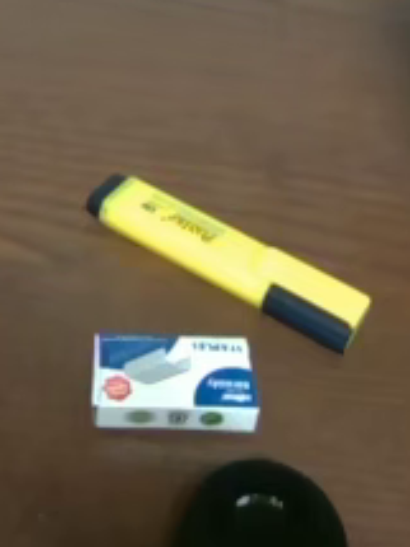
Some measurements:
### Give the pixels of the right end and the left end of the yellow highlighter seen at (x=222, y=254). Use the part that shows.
(x=358, y=326) and (x=95, y=187)

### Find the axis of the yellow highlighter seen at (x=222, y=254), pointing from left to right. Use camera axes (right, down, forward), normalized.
x=0.84, y=0.46, z=-0.28

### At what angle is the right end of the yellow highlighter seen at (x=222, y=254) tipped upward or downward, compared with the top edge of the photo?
down by 28°

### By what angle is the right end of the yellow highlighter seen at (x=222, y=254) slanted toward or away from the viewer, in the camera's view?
toward by 16°

